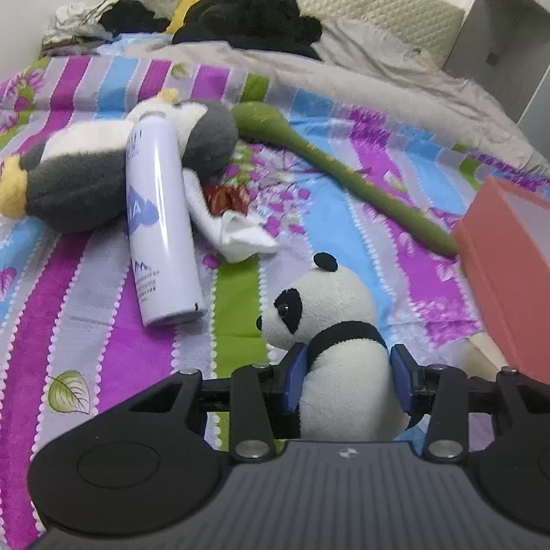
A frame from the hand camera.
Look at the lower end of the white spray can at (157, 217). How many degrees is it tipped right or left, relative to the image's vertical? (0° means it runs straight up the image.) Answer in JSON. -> {"direction": "right", "degrees": 7}
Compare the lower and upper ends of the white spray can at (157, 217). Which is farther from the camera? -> Upper
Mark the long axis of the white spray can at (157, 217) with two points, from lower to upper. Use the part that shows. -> (176, 324) and (151, 110)
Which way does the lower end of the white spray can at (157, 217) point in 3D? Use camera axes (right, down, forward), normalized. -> [0.27, 0.93, -0.23]
